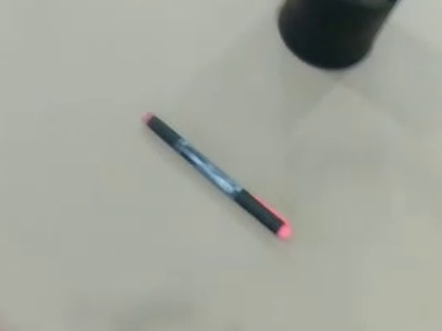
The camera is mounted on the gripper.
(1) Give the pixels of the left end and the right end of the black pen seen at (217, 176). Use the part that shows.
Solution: (144, 115) and (289, 236)
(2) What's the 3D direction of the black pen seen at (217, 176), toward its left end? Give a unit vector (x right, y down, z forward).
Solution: (-0.76, -0.63, 0.14)
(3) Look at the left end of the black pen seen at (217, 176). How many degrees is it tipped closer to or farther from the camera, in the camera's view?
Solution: 8° farther from the camera
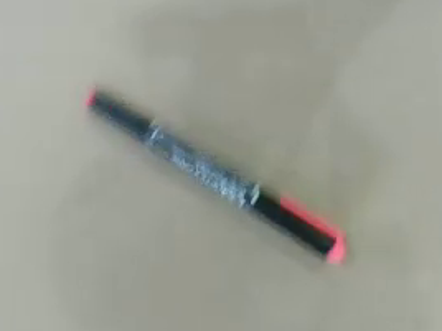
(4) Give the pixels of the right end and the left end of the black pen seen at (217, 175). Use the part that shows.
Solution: (345, 254) and (87, 99)
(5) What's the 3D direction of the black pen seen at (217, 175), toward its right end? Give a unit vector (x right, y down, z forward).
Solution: (0.85, 0.53, 0.01)
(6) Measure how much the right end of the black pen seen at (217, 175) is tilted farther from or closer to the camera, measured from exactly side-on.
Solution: 1° farther from the camera
